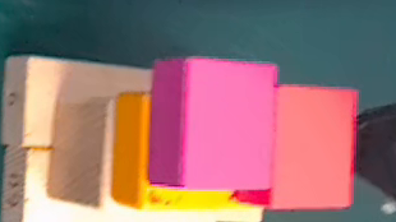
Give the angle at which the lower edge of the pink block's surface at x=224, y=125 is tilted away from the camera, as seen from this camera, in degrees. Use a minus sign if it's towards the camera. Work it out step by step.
Normal (right, down, forward): (0.55, -0.12, -0.83)
Result: -7

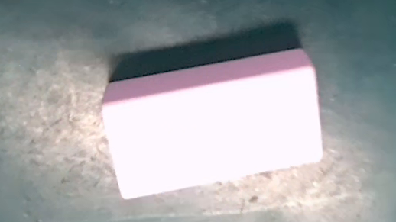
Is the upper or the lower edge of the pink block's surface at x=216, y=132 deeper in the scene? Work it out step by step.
Normal (right, down, forward): (0.03, 0.43, -0.90)
Result: Lower

